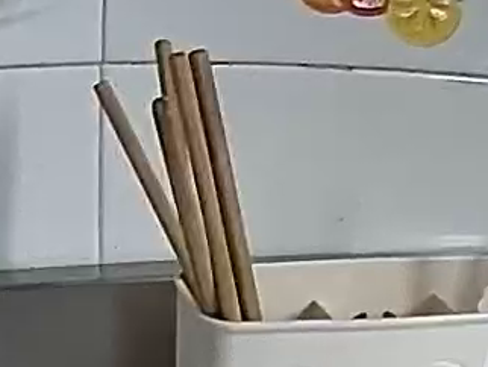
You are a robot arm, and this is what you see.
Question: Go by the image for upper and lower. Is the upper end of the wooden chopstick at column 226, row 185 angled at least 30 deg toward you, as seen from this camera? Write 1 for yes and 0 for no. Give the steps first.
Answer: Ends: upper column 199, row 49; lower column 252, row 321
Axis, lower to upper (right, down, forward): (-0.17, -0.92, -0.36)
Result: 0

